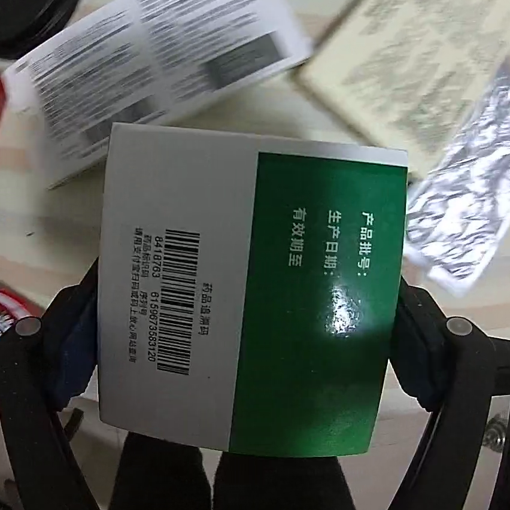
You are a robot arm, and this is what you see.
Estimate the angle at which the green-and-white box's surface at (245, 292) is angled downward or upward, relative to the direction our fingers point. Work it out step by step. Normal (right, down, forward): (0.00, 0.09, -1.00)
Fingers: (-0.03, -0.51, 0.86)
Result: up by 25 degrees
